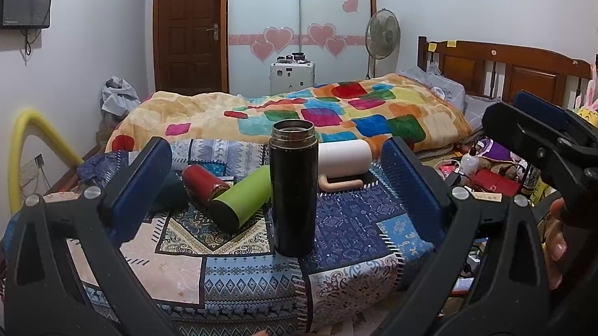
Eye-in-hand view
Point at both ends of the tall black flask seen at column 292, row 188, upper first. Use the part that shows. column 289, row 119 and column 295, row 257
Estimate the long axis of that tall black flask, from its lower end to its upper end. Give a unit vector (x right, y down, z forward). x=-0.04, y=-0.90, z=-0.43
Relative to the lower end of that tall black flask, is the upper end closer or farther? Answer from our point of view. closer
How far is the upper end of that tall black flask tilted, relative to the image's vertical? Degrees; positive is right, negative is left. -2
